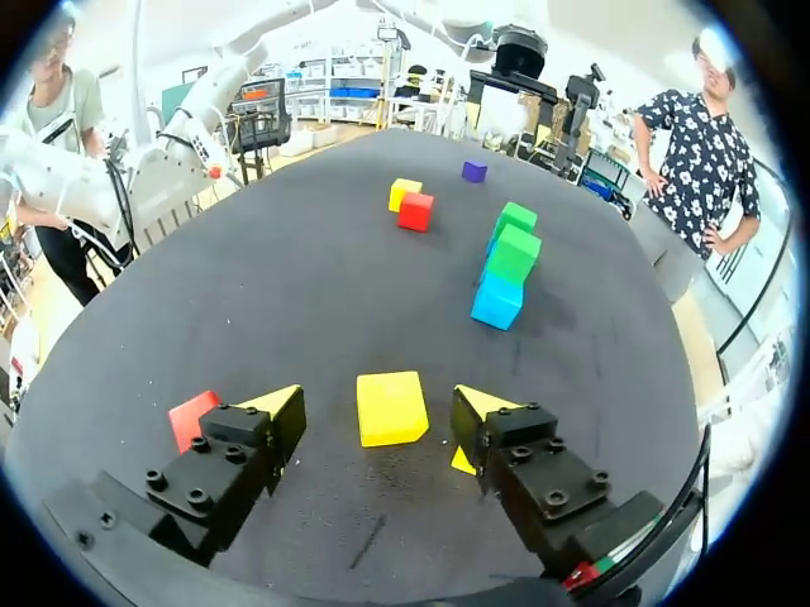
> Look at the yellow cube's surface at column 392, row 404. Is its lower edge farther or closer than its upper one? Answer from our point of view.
closer
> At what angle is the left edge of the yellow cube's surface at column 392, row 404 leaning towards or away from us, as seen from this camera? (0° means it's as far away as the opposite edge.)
6 degrees towards us
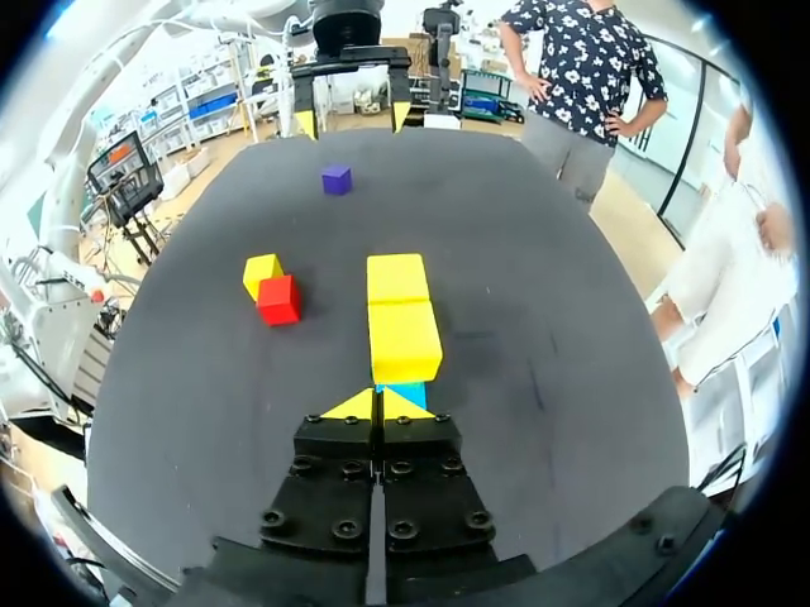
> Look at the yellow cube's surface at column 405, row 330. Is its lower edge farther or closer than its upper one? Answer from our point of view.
closer
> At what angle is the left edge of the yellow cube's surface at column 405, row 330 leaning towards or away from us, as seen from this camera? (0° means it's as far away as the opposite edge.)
3 degrees towards us
